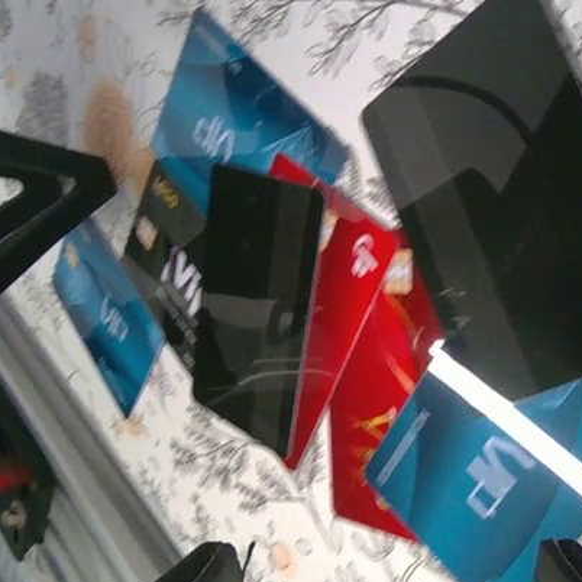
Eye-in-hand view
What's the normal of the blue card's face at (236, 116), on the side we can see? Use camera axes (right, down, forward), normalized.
x=-0.74, y=0.06, z=-0.67

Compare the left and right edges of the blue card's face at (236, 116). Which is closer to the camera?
the right edge

